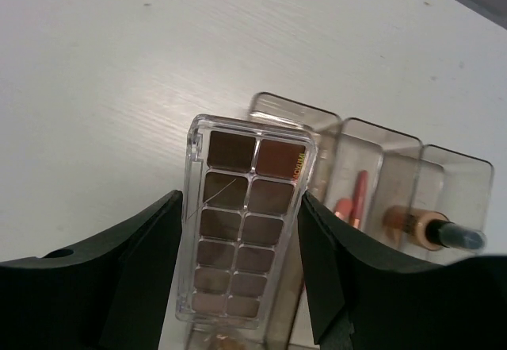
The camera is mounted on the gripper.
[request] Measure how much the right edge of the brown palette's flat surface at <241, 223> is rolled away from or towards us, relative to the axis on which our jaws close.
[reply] 2° away.
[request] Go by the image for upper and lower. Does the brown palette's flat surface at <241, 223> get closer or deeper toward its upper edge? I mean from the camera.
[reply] Closer.
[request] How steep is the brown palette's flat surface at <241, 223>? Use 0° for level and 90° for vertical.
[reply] 29°.
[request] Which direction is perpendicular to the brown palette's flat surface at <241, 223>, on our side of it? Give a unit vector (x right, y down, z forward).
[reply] (0.03, 0.47, -0.88)
